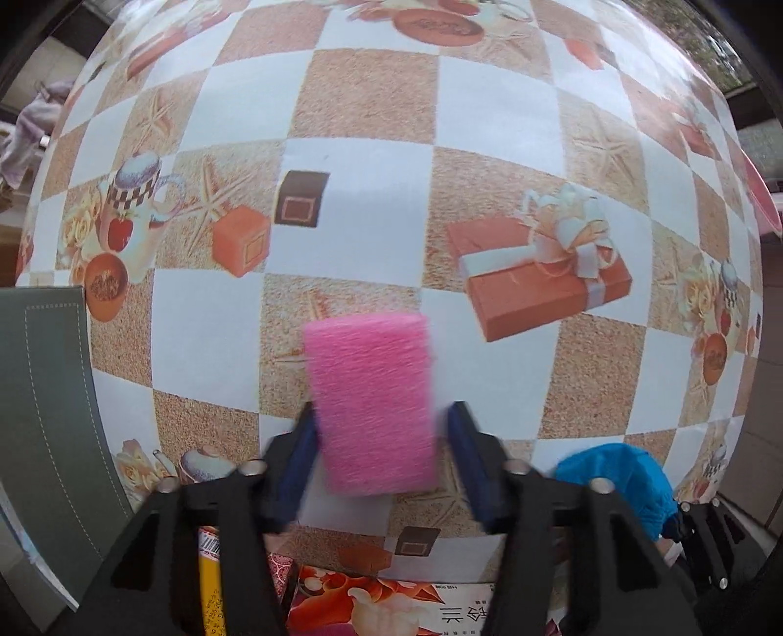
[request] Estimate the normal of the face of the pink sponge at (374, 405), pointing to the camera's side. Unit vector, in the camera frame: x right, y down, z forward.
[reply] (0.05, 0.02, -1.00)
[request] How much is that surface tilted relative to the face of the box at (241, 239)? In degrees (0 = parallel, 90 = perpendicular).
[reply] 3°
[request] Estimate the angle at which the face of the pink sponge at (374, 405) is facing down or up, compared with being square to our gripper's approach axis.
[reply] 11° up
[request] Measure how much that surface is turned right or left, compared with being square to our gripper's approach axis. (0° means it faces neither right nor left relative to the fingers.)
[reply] 0°
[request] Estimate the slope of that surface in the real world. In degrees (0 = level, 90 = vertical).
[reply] 3°
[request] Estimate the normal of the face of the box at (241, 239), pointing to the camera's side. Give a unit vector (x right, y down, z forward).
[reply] (0.02, 0.07, -1.00)
